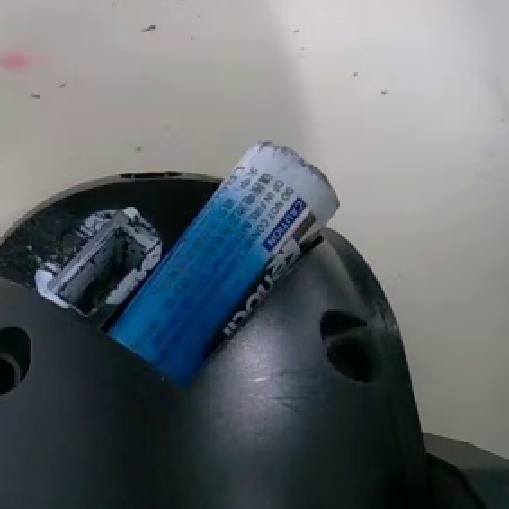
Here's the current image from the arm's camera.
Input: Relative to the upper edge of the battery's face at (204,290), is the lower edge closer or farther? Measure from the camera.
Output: Closer.
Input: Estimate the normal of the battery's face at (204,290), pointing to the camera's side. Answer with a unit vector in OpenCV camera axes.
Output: (0.25, -0.48, -0.84)
